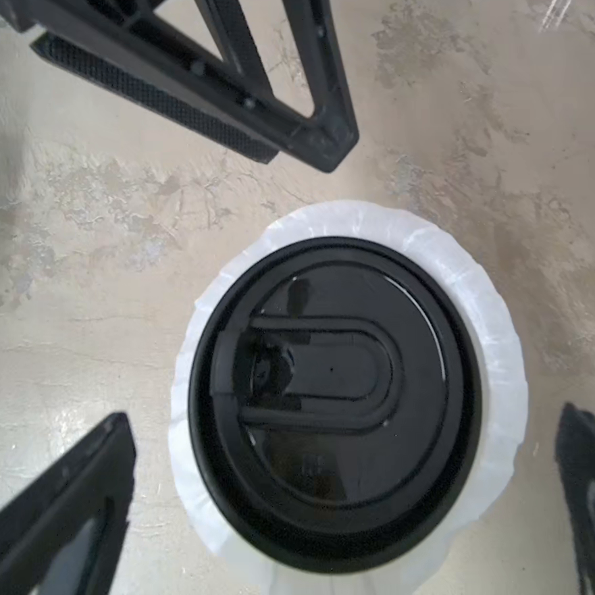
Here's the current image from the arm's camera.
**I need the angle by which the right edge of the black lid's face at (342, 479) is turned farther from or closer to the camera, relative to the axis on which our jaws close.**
4 degrees farther from the camera

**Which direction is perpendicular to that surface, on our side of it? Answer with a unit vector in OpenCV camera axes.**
(-0.03, -0.29, -0.96)

